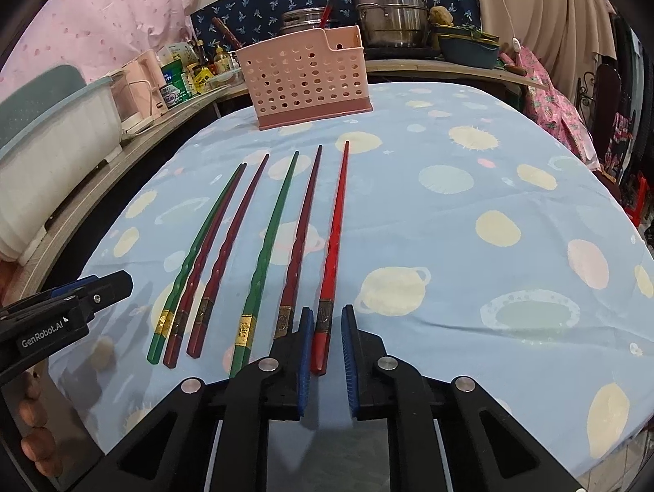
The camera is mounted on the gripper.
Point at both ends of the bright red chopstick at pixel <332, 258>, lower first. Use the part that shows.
<316, 375> and <347, 141>
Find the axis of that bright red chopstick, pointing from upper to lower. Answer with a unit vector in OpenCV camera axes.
x=-0.11, y=0.74, z=-0.67
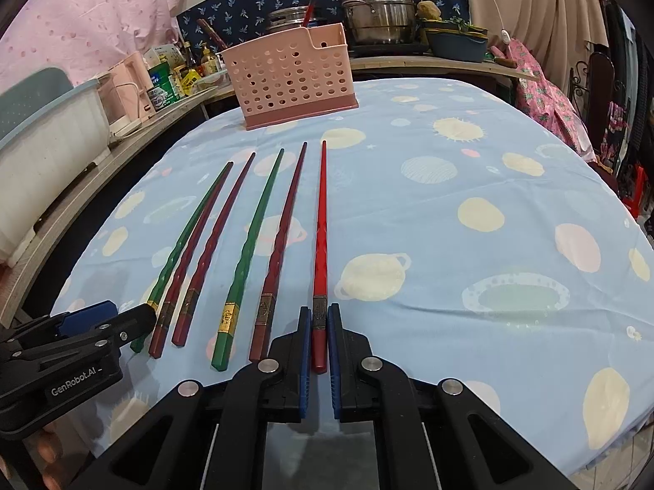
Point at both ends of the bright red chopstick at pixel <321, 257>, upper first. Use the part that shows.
<323, 140> and <318, 373>
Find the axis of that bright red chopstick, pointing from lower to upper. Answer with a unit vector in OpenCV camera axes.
x=0.00, y=-0.71, z=0.71
